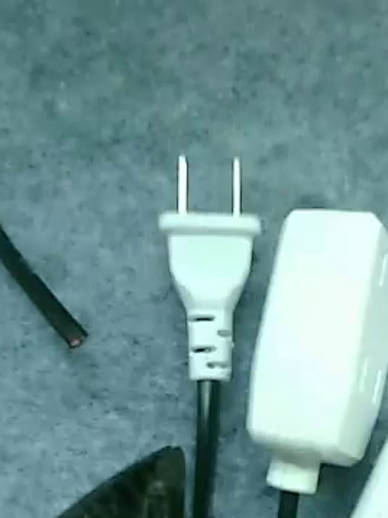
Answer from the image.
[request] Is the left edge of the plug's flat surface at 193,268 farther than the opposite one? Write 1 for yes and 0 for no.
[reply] 1
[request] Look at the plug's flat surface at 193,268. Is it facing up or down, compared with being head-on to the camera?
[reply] Up.
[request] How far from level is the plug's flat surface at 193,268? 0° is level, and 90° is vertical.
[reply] 12 degrees.
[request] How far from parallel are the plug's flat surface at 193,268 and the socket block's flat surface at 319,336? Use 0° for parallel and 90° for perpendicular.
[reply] 13 degrees.
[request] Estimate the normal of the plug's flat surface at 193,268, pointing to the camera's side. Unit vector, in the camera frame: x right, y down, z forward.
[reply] x=-0.18, y=-0.19, z=-0.97
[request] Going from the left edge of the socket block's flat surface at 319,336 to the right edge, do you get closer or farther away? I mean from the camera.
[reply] Closer.
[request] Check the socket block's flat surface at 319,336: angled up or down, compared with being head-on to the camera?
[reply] Up.
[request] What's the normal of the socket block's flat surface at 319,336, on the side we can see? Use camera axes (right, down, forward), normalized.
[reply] x=-0.38, y=-0.26, z=-0.89
